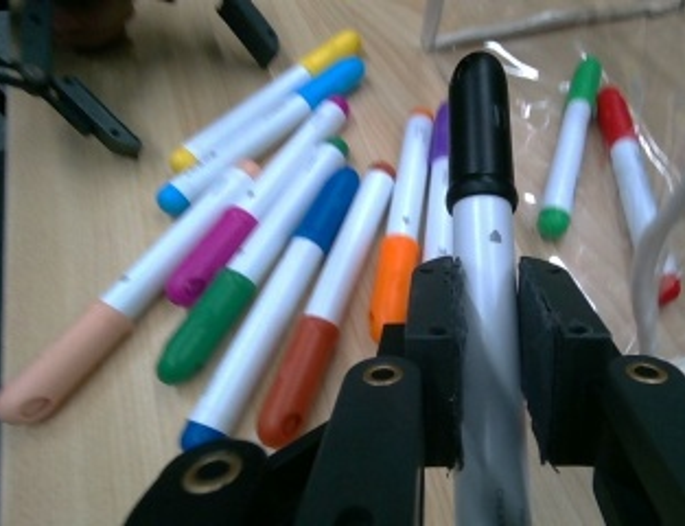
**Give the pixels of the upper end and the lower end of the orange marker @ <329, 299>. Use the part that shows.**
<385, 164> and <269, 446>

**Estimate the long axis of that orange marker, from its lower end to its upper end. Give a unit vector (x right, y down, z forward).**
x=0.33, y=-0.82, z=0.47

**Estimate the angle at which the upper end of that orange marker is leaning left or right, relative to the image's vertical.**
22° right.

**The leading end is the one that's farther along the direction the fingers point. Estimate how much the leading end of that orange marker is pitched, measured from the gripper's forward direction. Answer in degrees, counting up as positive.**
39

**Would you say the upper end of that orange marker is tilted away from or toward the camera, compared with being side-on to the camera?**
Away.

